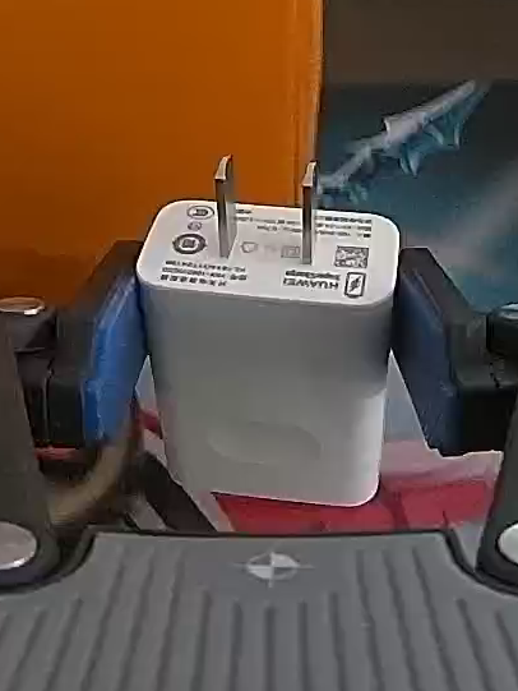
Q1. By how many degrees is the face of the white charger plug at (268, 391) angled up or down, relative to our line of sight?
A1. 45° down

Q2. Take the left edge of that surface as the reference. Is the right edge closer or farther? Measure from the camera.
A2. closer

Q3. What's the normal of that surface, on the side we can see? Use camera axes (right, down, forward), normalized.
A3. x=-0.16, y=0.66, z=-0.73

